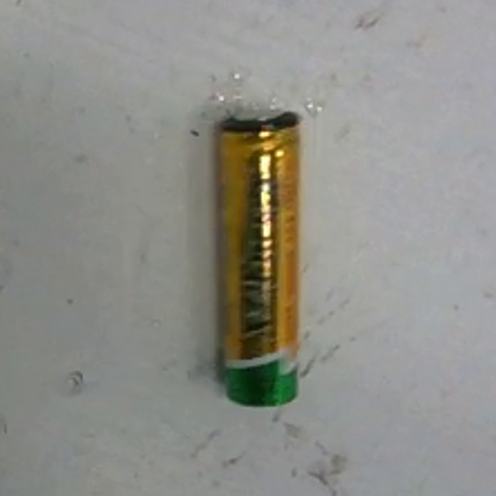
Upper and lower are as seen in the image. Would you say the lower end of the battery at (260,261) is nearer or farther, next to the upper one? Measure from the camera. Farther
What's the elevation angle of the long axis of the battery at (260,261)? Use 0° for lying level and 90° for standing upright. 2°
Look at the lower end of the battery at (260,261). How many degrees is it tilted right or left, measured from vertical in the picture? Right by 3°
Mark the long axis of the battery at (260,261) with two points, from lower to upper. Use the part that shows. (267,405) and (253,114)
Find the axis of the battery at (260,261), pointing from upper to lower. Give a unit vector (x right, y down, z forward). [0.07, 0.97, 0.24]
